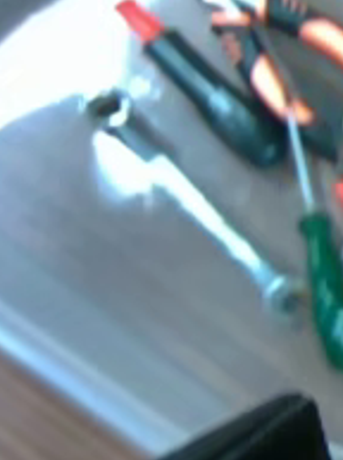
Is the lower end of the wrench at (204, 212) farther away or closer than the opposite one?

Closer.

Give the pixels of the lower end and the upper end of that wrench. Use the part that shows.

(303, 317) and (95, 95)

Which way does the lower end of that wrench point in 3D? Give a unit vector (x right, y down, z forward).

[0.61, 0.76, -0.23]

